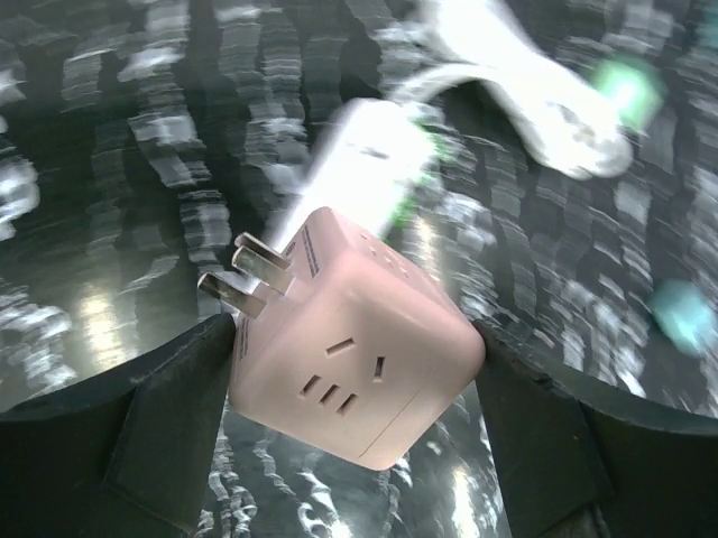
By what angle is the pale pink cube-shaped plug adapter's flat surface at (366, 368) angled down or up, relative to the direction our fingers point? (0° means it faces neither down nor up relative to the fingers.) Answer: up by 26°
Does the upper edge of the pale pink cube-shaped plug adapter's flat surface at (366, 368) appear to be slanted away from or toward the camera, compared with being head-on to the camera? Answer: toward
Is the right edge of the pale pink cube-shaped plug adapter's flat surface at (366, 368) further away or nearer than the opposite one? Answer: further away
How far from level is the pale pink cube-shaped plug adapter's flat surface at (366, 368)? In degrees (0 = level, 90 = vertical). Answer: 21°
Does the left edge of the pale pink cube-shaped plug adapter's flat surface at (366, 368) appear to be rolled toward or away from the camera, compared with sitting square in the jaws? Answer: toward
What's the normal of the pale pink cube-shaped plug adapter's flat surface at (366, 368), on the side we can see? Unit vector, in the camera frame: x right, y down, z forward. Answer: x=0.17, y=0.39, z=-0.90
